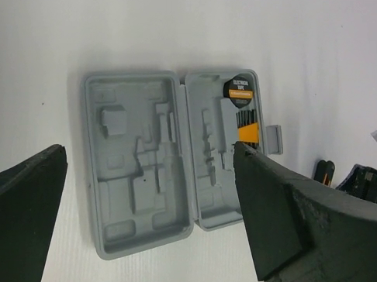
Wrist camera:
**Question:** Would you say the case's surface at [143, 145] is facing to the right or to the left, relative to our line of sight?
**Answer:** Right

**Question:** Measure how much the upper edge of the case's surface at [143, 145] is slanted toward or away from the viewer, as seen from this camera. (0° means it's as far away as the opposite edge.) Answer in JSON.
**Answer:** {"direction": "away", "degrees": 1}

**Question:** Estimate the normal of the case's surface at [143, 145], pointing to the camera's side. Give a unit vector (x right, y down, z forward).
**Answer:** x=0.49, y=-0.03, z=-0.87

